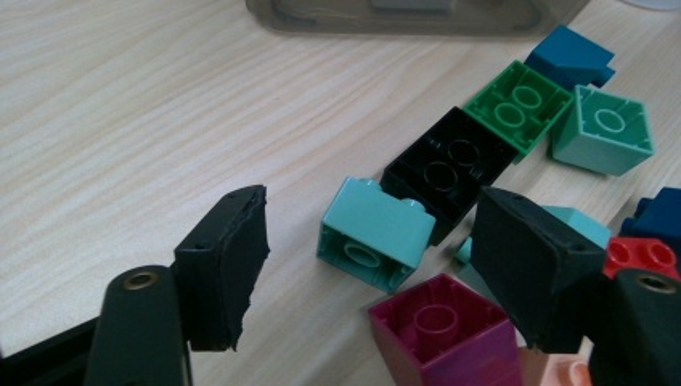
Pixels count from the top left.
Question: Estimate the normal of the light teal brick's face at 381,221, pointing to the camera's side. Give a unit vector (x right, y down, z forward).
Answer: x=0.12, y=-0.48, z=-0.87

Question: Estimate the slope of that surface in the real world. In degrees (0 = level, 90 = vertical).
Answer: 1 deg.

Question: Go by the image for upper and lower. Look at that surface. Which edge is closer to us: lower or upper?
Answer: The lower edge.

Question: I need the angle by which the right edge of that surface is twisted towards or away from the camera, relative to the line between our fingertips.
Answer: 7 deg away from the camera.

